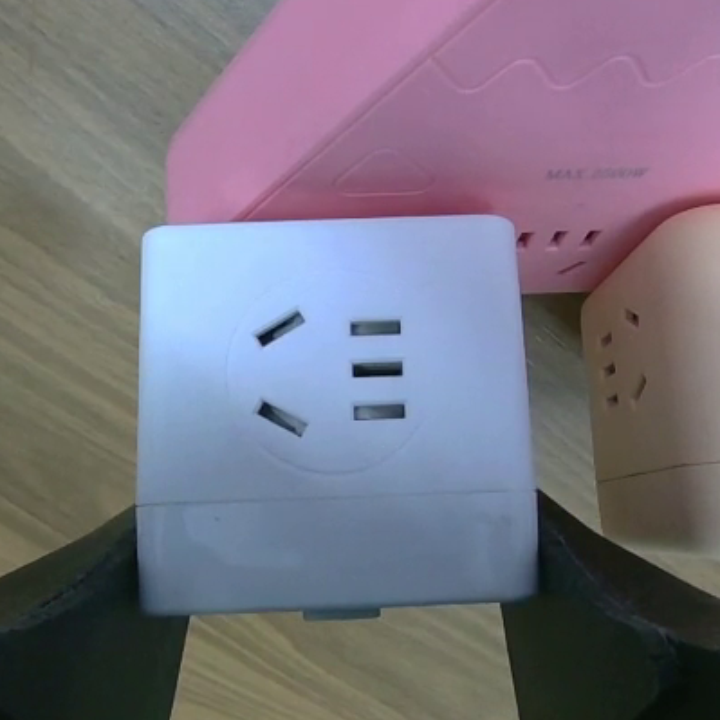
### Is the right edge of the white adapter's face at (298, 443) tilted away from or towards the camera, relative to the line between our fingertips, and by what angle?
away by 1 deg

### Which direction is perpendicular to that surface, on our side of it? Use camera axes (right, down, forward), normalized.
[-0.01, -0.20, -0.98]

